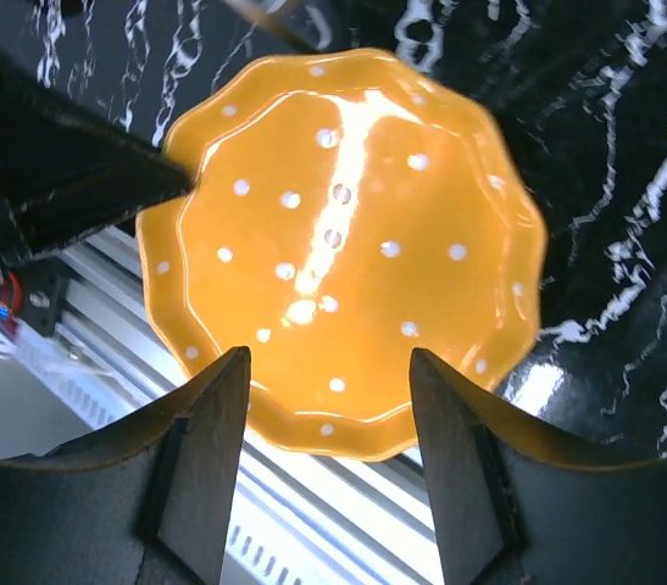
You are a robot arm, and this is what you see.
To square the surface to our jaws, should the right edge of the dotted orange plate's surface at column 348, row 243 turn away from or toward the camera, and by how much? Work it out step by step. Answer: Normal (right, down, forward): [-0.25, 0.25, -0.93]
Line between the fingertips: [1.00, -0.01, -0.01]
Result: turn it away from the camera by 14 degrees
